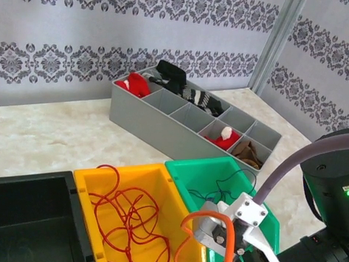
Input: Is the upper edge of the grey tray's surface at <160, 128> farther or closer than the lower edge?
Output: closer
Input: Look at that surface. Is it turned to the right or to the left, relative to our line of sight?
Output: left
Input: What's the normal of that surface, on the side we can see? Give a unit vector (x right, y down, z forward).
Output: [-0.55, 0.40, -0.74]
